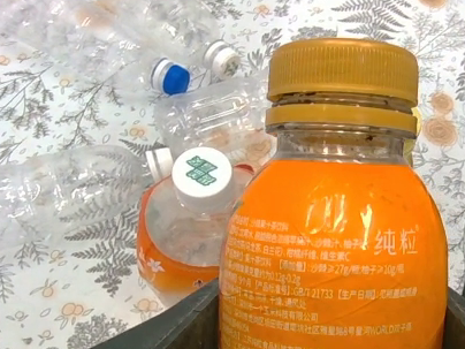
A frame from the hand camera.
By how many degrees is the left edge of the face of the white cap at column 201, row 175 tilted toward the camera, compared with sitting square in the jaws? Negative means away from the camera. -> 8
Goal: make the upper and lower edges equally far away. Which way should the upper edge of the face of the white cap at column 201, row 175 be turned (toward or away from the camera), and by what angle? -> turn it toward the camera by 30 deg
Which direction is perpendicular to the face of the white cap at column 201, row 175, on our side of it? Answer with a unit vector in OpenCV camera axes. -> x=-0.06, y=-0.49, z=-0.87
